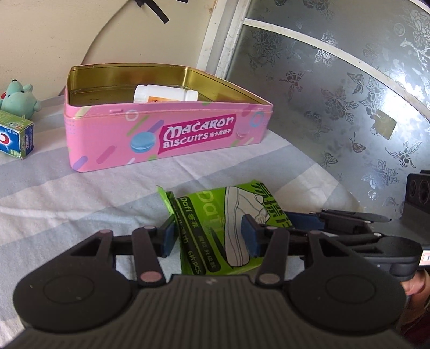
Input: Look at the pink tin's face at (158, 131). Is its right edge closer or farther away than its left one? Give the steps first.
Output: Normal (right, down, forward): [0.58, 0.60, -0.55]
Result: farther away
